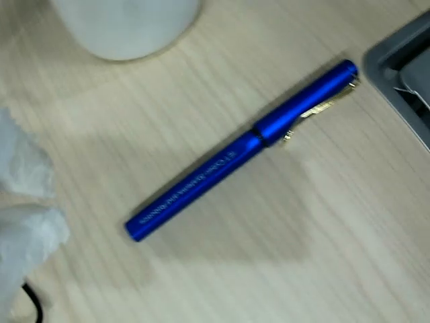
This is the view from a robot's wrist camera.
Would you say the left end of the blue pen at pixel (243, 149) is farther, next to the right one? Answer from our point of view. no
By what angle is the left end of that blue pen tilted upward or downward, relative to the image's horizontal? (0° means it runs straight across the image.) 37 degrees down
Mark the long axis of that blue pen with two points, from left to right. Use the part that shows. (129, 235) and (356, 67)
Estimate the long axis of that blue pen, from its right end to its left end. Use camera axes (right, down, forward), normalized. x=-0.80, y=0.59, z=-0.10
